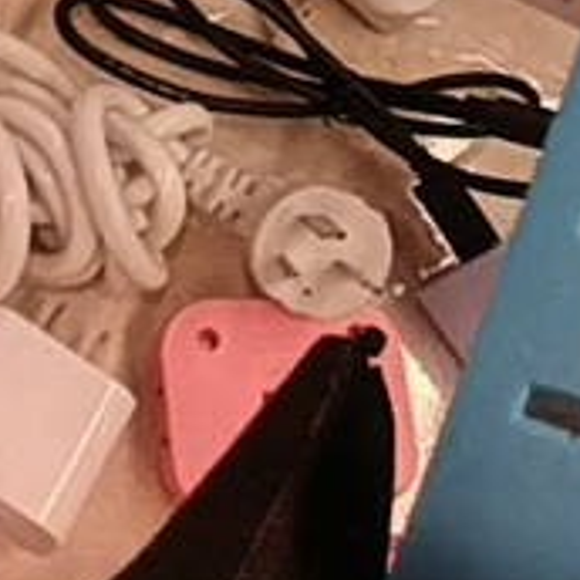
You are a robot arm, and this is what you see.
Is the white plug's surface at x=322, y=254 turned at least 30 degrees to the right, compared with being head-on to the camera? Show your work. Normal (right, down, forward): x=0.22, y=0.32, z=-0.92
Result: no
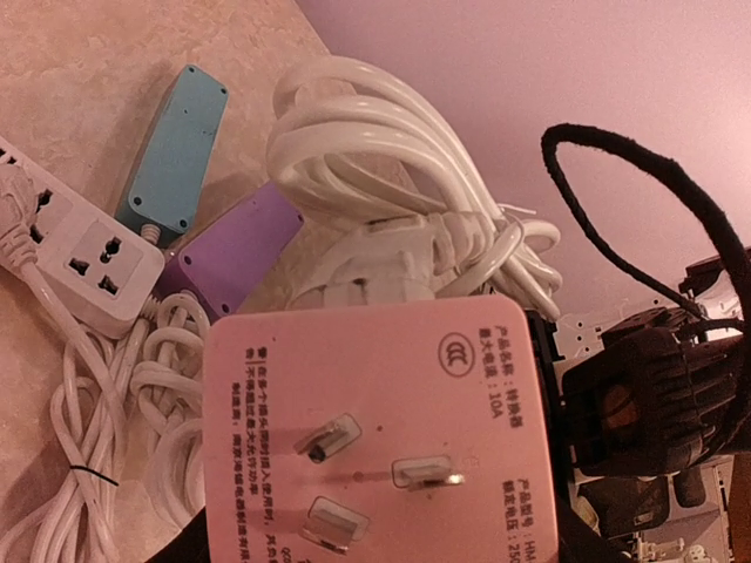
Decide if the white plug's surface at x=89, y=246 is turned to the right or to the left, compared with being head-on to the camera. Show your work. Normal (right, down, forward): x=0.71, y=-0.40, z=-0.58
Result: right
